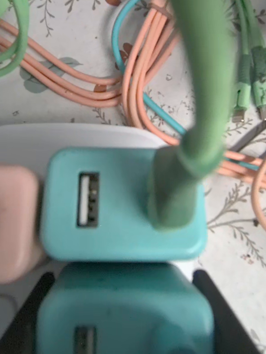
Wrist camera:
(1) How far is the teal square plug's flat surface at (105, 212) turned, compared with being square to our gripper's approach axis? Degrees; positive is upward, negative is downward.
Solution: 45
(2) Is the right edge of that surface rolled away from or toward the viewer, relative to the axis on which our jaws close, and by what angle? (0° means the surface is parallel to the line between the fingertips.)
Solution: 0°.
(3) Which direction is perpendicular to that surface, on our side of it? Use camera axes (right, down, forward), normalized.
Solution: [0.05, -0.14, -0.99]
